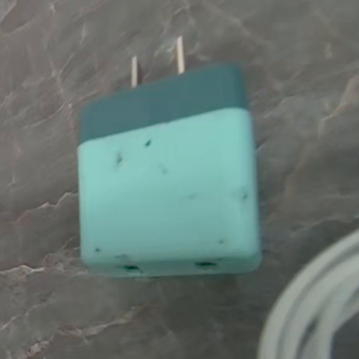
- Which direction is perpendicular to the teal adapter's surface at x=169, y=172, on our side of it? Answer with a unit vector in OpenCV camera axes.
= (-0.16, -0.30, -0.94)
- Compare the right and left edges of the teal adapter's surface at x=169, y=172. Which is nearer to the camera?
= the right edge
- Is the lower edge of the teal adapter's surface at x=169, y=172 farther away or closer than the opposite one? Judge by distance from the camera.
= closer
